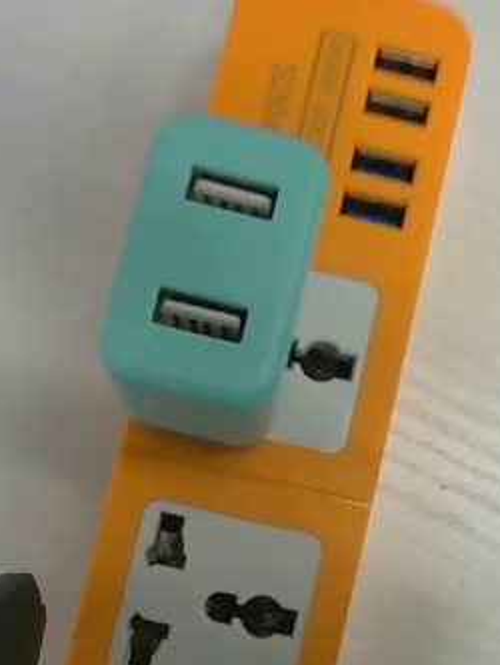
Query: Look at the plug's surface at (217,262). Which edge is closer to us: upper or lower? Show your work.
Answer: Normal (right, down, forward): x=0.03, y=-0.25, z=-0.97
Result: the lower edge
